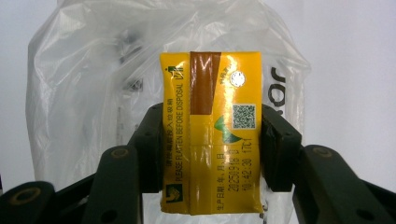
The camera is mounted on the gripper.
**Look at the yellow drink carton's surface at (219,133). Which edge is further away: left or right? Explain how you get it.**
Normal (right, down, forward): x=0.09, y=-0.03, z=-1.00
Result: right

